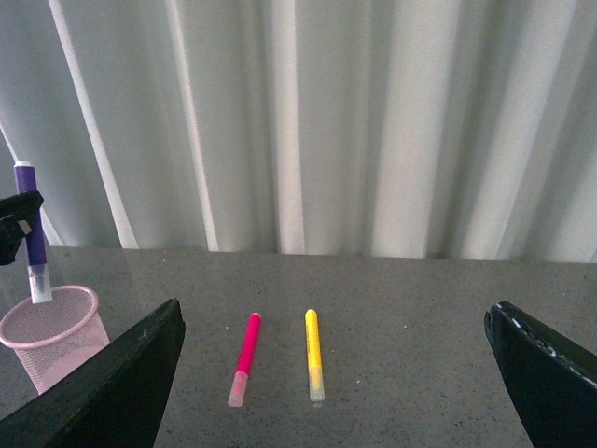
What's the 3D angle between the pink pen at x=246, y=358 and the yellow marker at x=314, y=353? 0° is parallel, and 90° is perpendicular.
7°.
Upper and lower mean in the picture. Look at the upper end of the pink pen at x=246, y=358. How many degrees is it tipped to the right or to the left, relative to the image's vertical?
14° right.
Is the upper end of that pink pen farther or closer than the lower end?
Farther.
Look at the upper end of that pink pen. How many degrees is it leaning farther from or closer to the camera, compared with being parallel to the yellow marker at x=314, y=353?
1° closer.
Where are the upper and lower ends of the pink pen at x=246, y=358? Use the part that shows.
x=257, y=313 and x=233, y=407
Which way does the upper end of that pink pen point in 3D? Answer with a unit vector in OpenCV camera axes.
(0.09, -0.51, 0.85)
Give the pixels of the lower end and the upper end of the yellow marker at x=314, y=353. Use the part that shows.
x=317, y=401 and x=310, y=309
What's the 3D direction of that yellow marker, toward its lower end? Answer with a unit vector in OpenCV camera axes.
(0.03, 0.52, -0.85)
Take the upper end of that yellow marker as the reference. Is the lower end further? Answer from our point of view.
No.
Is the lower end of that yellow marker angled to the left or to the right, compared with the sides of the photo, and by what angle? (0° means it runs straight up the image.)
4° right.
